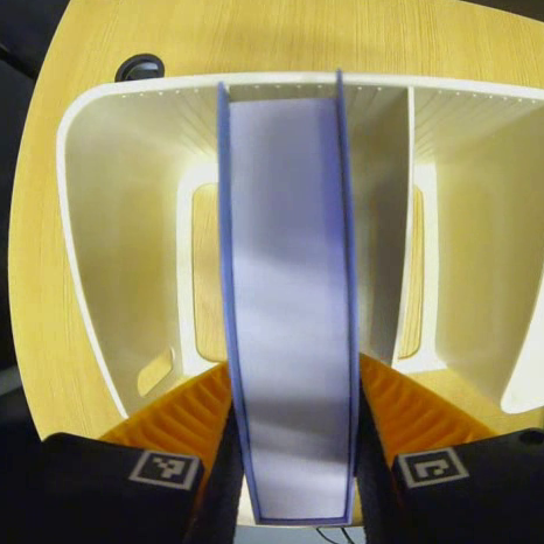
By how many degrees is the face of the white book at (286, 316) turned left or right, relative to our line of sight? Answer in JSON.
{"direction": "left", "degrees": 3}

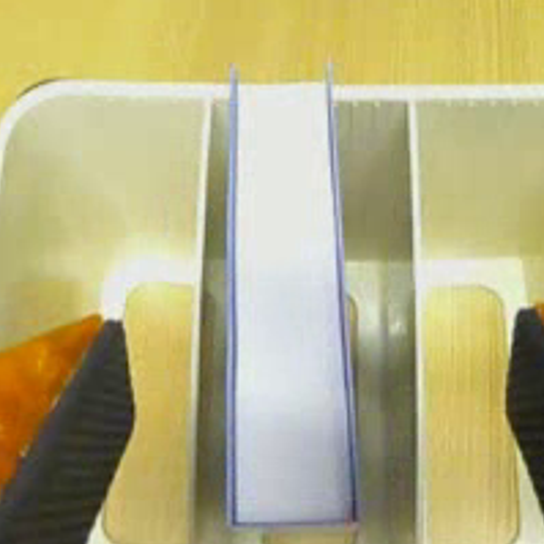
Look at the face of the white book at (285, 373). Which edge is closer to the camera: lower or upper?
lower

